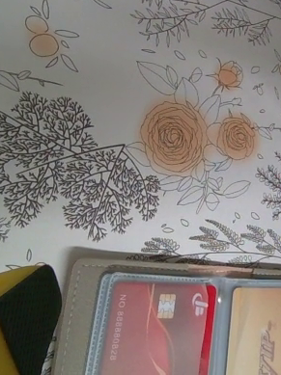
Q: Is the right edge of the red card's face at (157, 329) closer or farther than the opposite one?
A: Farther
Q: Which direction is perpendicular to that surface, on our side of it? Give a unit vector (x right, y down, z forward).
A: x=0.34, y=-0.04, z=-0.94
